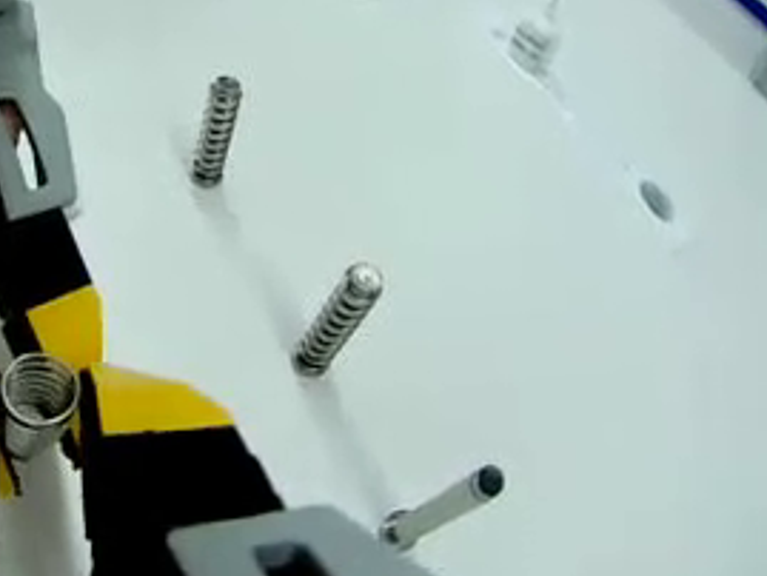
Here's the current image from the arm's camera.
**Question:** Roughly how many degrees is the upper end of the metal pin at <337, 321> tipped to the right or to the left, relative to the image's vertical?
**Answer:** 35 deg right

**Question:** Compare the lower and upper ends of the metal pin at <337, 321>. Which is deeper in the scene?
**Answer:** lower

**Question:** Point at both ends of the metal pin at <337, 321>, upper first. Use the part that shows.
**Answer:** <373, 267> and <299, 373>

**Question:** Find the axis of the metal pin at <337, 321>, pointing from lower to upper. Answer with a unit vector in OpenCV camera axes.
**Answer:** [0.41, -0.58, -0.70]

